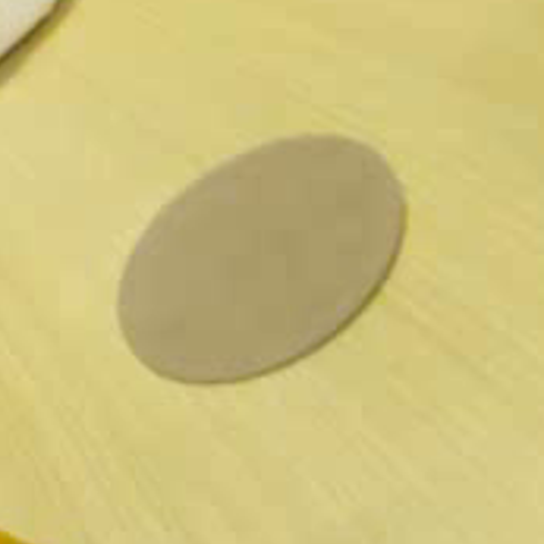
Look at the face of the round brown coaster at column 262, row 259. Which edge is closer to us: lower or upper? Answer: lower
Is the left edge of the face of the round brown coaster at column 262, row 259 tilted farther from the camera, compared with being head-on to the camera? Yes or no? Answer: yes
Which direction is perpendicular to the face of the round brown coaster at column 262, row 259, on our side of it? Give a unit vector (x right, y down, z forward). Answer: [-0.40, -0.64, -0.65]
